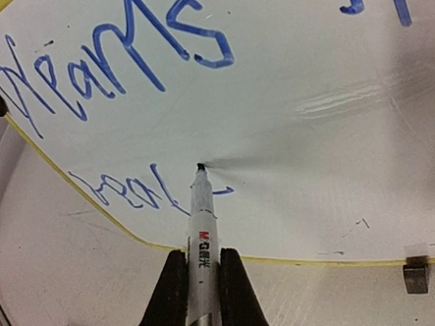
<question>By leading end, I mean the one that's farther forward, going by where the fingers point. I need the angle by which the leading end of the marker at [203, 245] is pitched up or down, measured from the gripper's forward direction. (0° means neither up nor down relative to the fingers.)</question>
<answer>7 degrees down.</answer>
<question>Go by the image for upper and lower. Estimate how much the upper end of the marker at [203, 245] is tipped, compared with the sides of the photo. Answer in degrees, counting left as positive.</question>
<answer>1</answer>
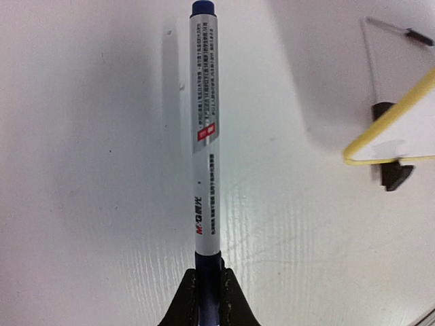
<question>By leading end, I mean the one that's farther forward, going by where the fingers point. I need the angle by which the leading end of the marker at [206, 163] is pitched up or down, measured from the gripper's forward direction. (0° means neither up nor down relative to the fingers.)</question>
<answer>70 degrees up.</answer>
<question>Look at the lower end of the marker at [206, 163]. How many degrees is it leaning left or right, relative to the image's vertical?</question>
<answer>2 degrees right.</answer>
